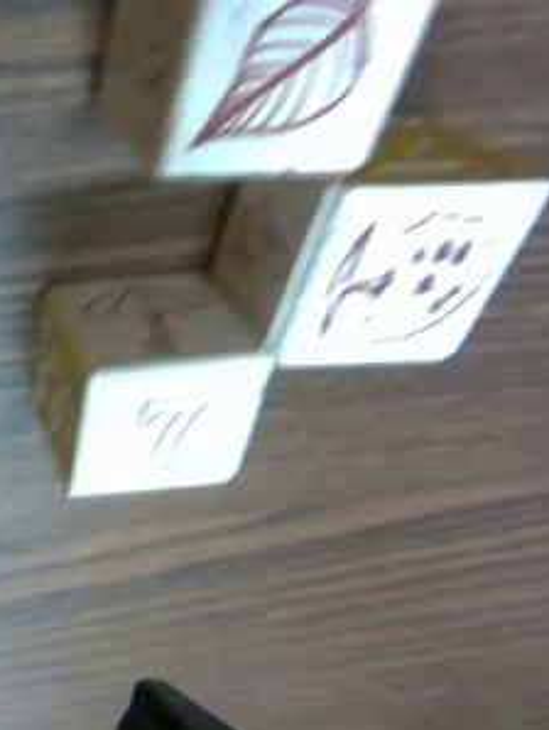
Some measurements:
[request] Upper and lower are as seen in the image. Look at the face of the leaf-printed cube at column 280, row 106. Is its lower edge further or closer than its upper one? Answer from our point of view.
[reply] further
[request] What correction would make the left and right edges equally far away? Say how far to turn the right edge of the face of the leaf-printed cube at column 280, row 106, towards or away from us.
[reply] turn it towards us by 28°
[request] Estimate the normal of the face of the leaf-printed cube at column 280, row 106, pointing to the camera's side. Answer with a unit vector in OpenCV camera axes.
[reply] x=0.41, y=0.57, z=-0.71
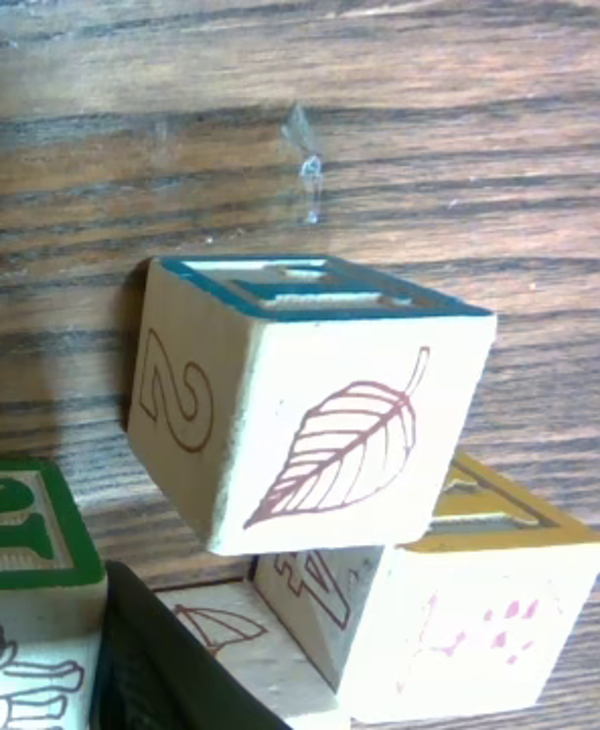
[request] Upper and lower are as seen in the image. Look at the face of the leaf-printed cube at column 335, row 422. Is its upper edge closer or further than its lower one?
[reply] closer
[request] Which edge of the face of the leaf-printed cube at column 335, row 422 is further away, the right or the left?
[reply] right
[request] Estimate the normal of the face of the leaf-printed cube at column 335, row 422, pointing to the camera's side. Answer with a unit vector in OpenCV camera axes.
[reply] x=0.51, y=0.36, z=-0.78
